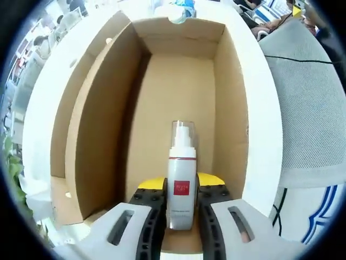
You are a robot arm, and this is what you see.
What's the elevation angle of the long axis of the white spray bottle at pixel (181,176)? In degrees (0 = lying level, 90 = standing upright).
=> 12 degrees.
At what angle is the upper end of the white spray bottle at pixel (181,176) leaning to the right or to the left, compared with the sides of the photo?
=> 2 degrees to the right.
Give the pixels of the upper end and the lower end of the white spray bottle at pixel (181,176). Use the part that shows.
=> (183,121) and (179,230)
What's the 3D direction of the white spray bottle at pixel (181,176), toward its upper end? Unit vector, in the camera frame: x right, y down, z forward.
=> (0.06, -0.93, 0.37)
